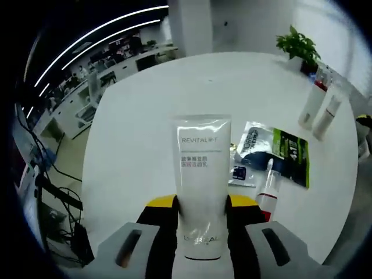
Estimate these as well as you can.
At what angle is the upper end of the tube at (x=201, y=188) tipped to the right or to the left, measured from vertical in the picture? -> 0 degrees.
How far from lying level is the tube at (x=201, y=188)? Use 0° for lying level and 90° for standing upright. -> 41 degrees.
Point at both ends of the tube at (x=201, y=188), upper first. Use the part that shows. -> (x=201, y=115) and (x=201, y=259)
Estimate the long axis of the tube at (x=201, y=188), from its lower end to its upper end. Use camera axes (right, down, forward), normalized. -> [-0.01, -1.00, -0.01]
